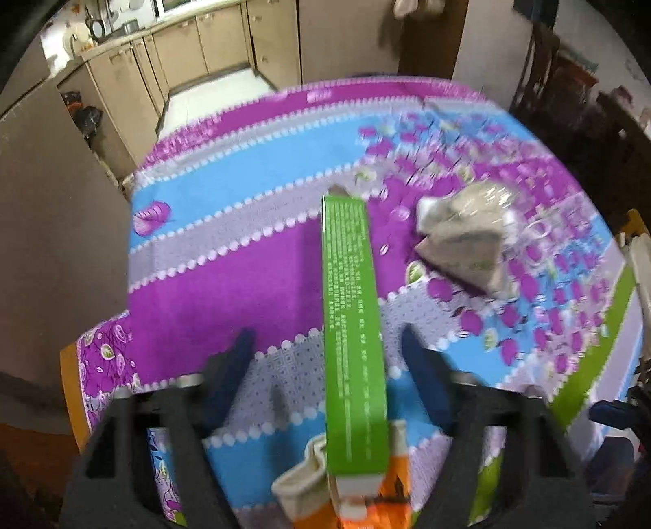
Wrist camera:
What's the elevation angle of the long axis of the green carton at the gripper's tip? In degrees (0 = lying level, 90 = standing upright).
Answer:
8°.
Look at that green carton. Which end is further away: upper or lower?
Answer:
The upper end.
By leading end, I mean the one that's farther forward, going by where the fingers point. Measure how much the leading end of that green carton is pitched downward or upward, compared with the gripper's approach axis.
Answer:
41° upward.
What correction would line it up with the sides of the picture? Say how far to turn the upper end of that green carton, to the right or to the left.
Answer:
Turn it 4° to the right.
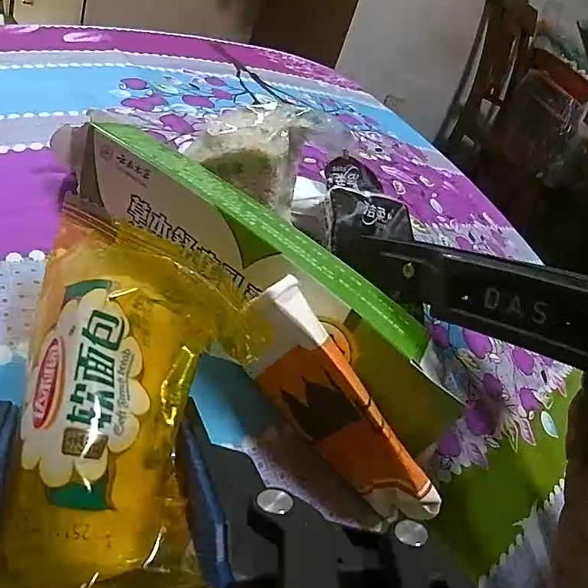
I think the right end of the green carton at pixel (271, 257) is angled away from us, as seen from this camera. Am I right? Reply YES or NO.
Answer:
NO
